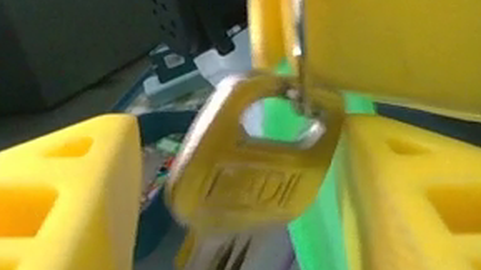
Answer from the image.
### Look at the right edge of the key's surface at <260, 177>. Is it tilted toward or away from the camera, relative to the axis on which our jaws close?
Away from the camera.

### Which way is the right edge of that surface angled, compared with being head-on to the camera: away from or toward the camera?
Away from the camera.

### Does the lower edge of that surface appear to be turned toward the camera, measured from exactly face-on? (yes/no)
No.

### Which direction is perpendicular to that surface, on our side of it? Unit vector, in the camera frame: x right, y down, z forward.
(0.26, 0.56, -0.79)

